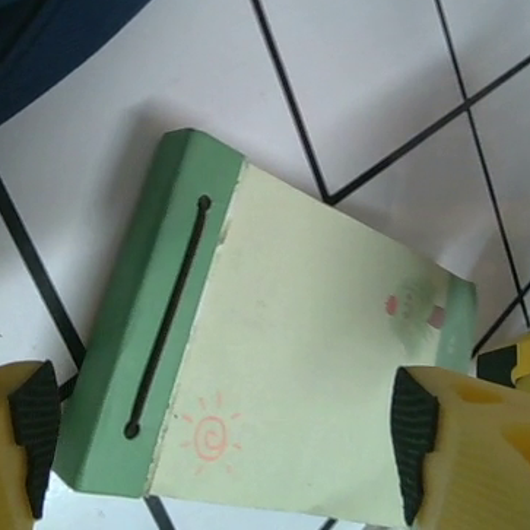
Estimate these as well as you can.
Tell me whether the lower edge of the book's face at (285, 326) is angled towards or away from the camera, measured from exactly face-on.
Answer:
Away
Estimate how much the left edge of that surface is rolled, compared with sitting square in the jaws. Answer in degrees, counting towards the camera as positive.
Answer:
36
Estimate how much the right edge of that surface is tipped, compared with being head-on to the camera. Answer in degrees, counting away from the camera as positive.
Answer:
42
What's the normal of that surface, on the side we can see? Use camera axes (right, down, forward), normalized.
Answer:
[0.64, 0.07, -0.76]
